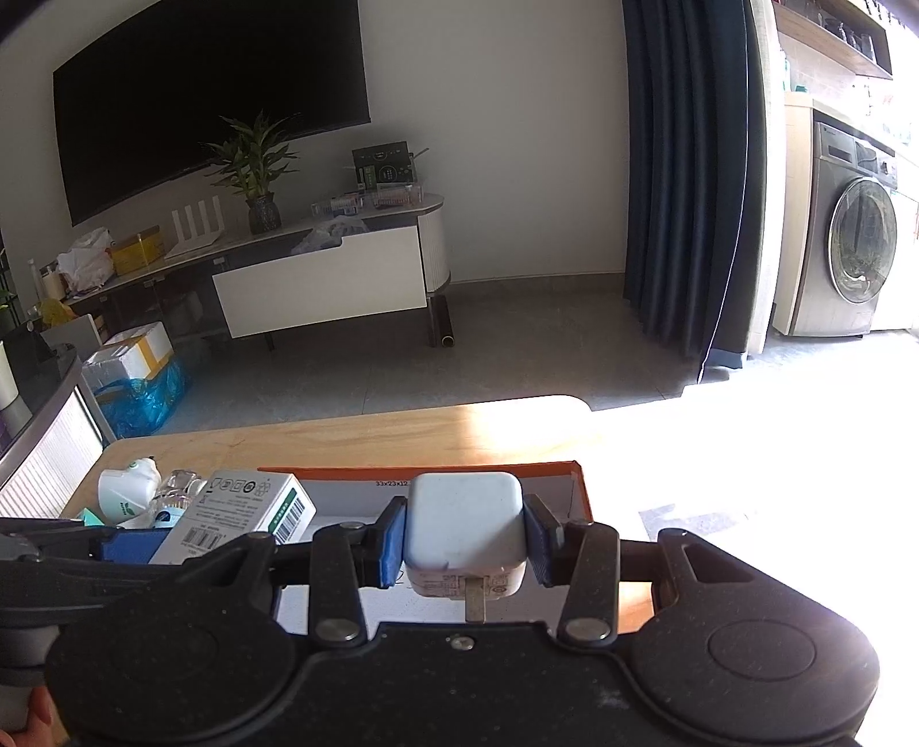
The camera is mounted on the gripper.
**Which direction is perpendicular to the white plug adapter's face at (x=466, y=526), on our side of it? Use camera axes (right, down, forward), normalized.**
x=-0.03, y=-0.77, z=-0.64

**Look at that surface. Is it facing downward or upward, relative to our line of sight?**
up

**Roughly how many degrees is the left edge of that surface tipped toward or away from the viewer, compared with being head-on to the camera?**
1° away

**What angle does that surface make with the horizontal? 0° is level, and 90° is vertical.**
8°

